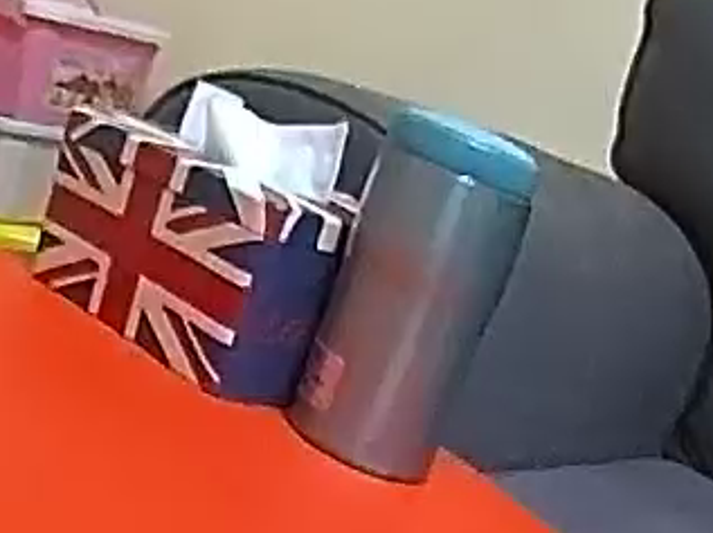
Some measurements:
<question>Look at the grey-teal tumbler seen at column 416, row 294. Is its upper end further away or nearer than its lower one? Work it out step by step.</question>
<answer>Ends: upper column 477, row 126; lower column 350, row 464
Axis, lower to upper (right, down, forward): x=0.36, y=-0.92, z=-0.14
Result: nearer</answer>
